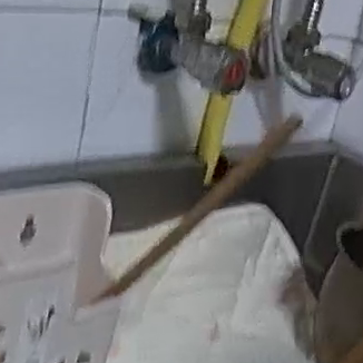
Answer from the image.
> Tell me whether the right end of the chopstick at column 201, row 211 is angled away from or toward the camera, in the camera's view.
toward the camera
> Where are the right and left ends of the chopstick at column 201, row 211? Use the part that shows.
column 300, row 117 and column 100, row 305
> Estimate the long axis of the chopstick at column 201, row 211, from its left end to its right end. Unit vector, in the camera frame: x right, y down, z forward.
x=0.66, y=-0.65, z=-0.36
